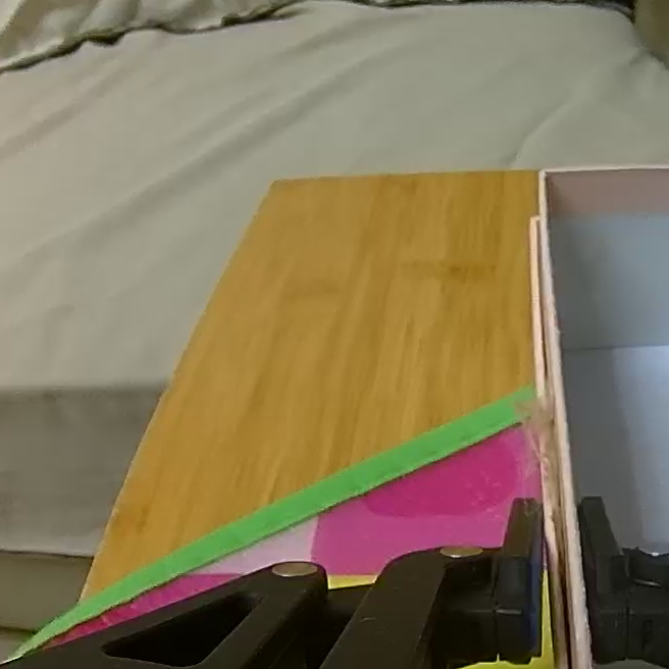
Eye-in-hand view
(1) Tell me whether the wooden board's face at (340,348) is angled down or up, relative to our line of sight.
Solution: Up.
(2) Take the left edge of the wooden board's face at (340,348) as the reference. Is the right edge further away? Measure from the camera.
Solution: Nope.
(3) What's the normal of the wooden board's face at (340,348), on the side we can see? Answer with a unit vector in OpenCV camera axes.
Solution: [-0.19, -0.77, -0.61]
